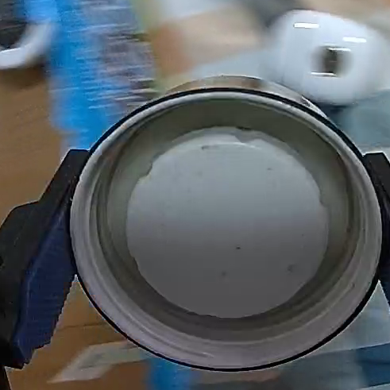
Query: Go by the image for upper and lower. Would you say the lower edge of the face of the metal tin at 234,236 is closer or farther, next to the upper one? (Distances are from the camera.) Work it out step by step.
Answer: Normal (right, down, forward): [-0.12, 0.22, -0.97]
Result: farther
